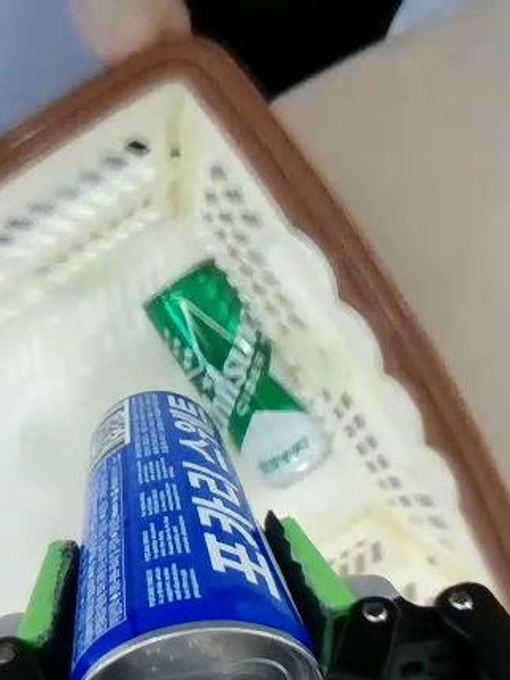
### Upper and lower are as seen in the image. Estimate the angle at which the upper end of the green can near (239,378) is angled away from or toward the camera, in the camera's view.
toward by 2°

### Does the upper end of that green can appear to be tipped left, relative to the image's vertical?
yes

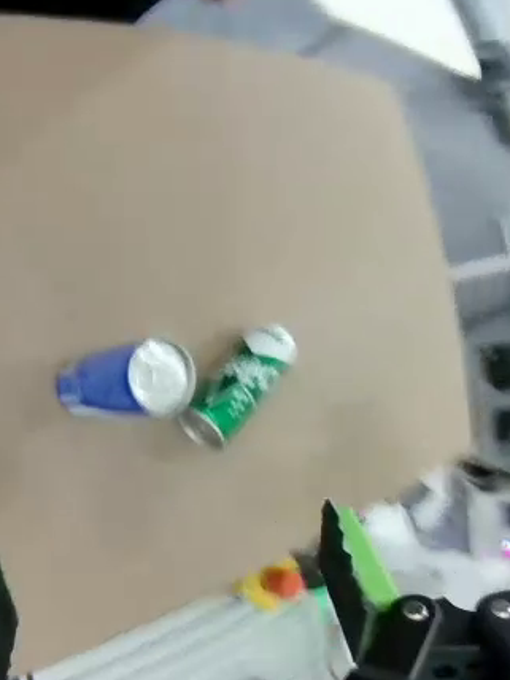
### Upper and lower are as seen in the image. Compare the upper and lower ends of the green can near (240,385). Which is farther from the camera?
upper

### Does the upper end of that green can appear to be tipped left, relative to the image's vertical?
no

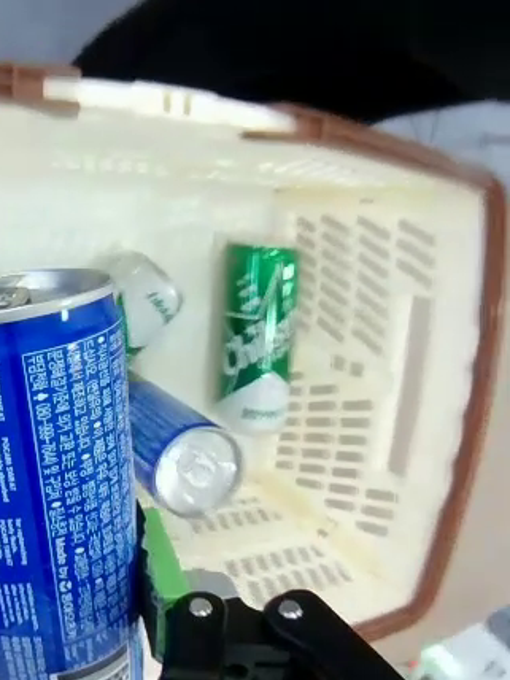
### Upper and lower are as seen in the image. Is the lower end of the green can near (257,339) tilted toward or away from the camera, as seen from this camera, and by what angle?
away by 7°

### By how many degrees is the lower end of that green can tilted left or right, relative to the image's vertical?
left by 5°

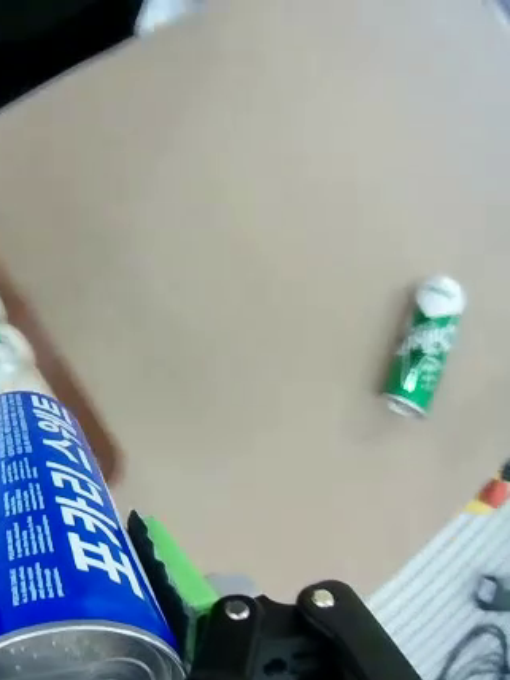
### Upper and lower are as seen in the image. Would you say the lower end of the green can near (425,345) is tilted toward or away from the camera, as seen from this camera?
toward

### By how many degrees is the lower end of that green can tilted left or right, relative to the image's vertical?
left by 20°

